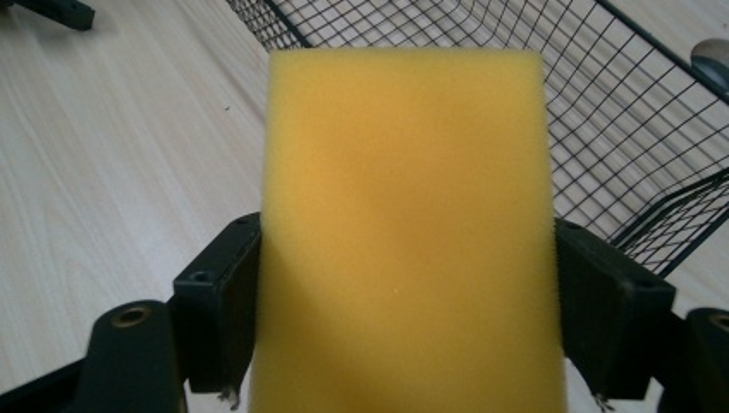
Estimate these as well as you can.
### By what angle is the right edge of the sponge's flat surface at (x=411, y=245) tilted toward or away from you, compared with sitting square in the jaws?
0 deg

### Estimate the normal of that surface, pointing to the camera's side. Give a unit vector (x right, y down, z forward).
(0.01, -0.12, -0.99)

